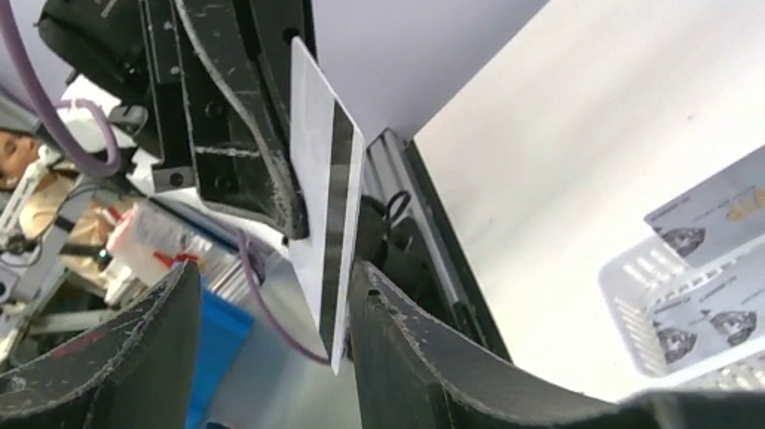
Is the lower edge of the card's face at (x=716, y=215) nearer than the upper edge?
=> No
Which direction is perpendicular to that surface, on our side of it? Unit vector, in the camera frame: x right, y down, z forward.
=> x=-0.13, y=0.52, z=-0.85
